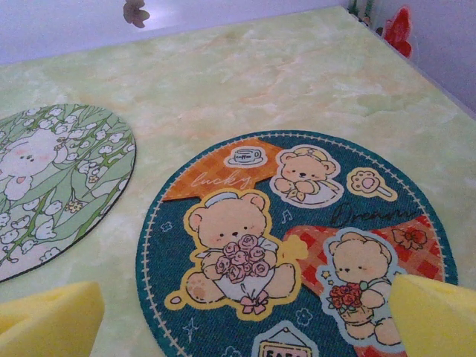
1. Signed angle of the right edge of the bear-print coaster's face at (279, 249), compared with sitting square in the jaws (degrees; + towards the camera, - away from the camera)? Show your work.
Normal (right, down, forward): [-0.08, -0.63, -0.77]
Line between the fingertips: [1.00, -0.03, -0.02]
Result: 3
